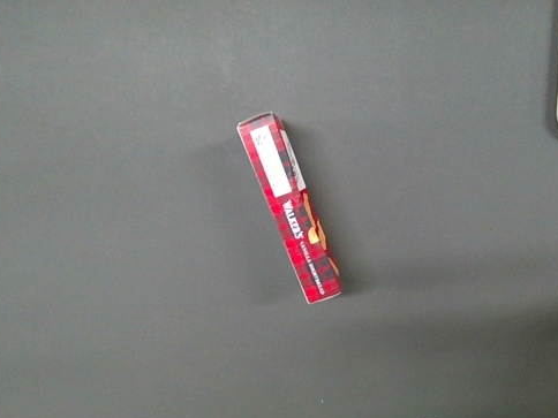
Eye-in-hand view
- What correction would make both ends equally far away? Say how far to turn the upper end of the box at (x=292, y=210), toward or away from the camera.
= Turn it 6° away from the camera.
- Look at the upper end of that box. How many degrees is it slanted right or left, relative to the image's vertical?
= 20° left.
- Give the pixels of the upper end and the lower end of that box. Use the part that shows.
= (x=257, y=115) and (x=325, y=299)
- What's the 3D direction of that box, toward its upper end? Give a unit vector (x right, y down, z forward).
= x=-0.35, y=-0.93, z=-0.09
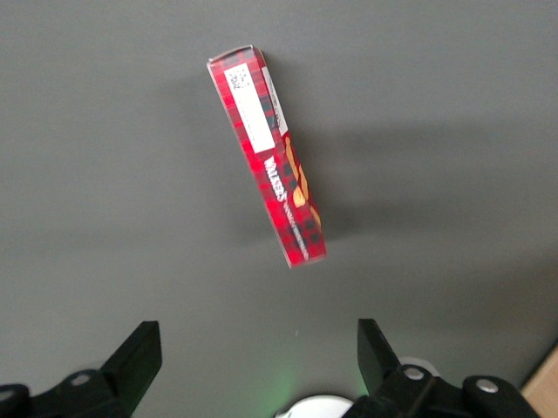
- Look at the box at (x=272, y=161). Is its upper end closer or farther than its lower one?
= Closer.
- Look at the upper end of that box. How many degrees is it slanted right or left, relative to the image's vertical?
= 20° left.
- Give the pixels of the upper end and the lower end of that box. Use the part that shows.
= (x=232, y=50) and (x=310, y=262)
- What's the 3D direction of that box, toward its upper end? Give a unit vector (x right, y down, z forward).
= x=-0.33, y=-0.86, z=-0.38
